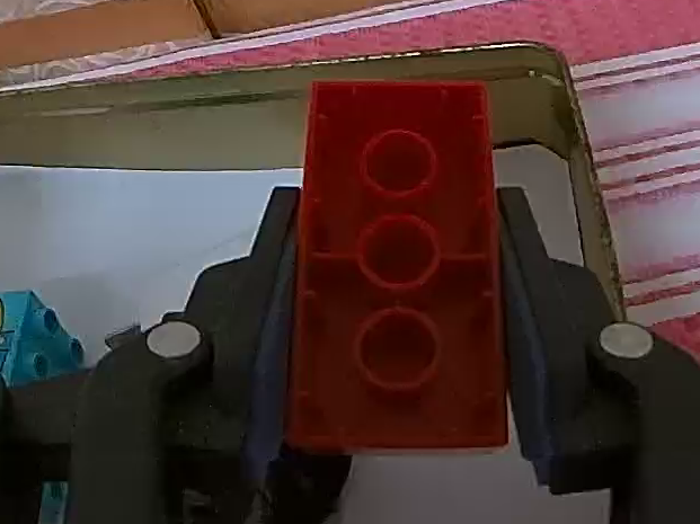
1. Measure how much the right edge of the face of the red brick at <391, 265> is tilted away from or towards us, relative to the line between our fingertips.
2 degrees towards
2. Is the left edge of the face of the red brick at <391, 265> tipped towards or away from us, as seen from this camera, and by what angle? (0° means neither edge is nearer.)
2 degrees away
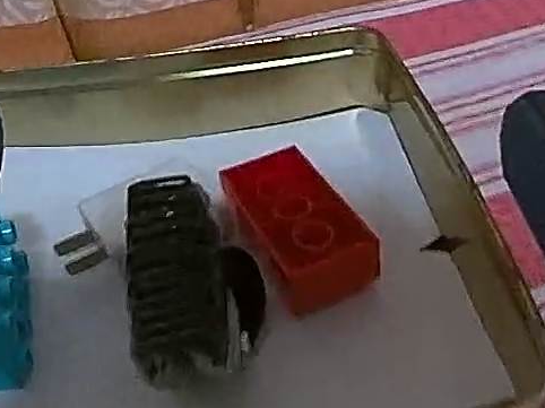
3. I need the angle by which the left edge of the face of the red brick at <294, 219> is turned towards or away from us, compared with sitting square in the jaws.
9 degrees away
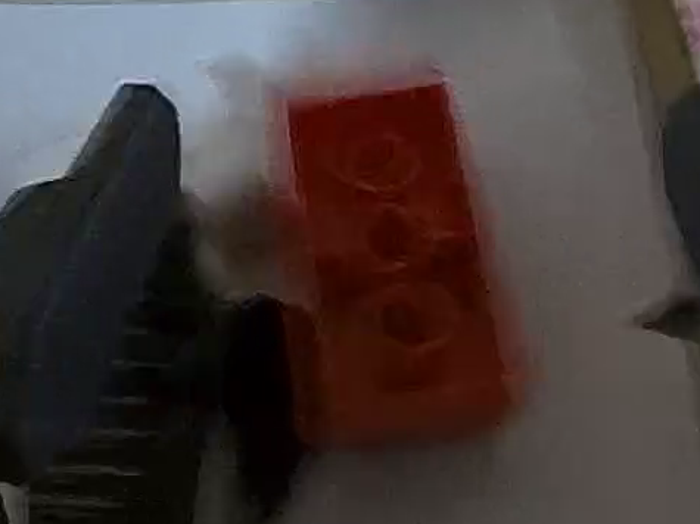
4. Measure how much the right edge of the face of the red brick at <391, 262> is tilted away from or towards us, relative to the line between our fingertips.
5 degrees towards
